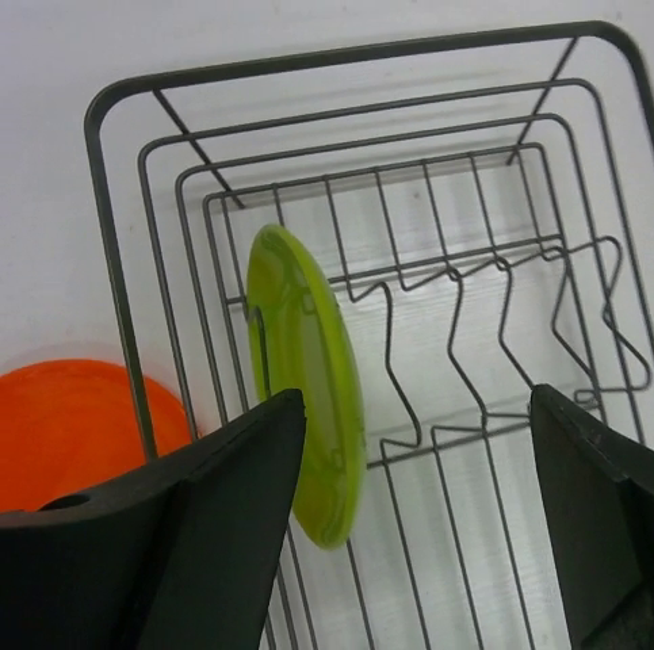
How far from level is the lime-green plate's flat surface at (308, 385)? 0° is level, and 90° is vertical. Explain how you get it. Normal (right, down, forward): x=-0.92, y=0.15, z=-0.37
Up: x=-0.04, y=-0.08, z=-1.00
Result: 67 deg.
